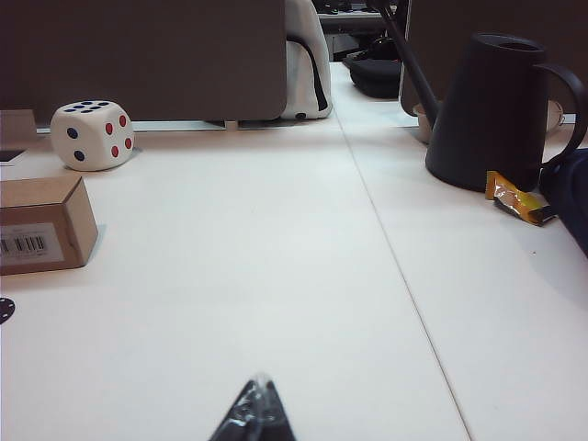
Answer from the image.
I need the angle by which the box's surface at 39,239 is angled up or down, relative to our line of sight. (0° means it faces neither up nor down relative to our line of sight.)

Down by 30°

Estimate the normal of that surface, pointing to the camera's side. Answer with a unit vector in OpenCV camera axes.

x=0.18, y=0.45, z=-0.88

